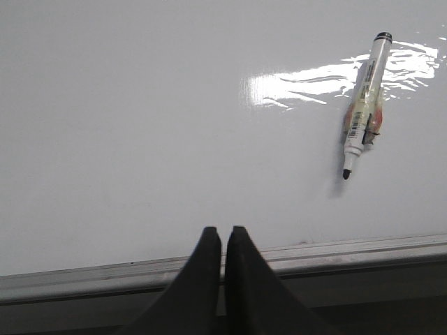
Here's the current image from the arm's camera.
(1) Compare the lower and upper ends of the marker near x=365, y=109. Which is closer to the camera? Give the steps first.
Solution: Ends: lower x=347, y=179; upper x=385, y=32
Axis, upper to lower (right, down, forward): (-0.33, 0.92, -0.22)
Result: lower
